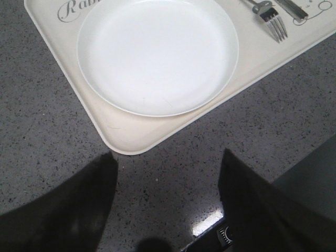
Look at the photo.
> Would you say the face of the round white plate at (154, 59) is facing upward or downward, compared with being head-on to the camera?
up
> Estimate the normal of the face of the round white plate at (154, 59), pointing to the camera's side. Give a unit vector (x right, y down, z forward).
[0.02, -0.33, -0.94]
